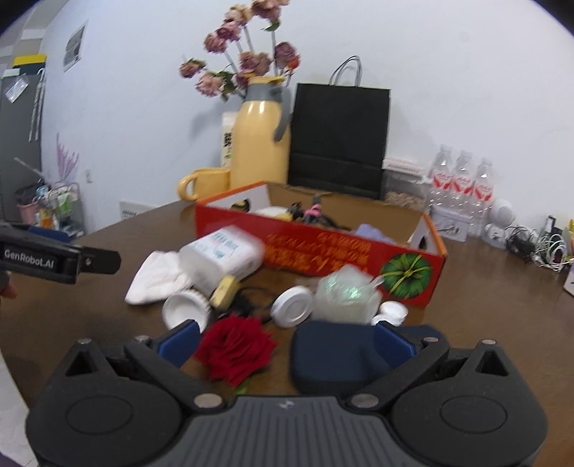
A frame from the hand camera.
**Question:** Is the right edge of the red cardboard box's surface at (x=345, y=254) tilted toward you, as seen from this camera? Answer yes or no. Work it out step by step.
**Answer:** Normal (right, down, forward): [-0.37, 0.33, -0.87]
Result: Yes

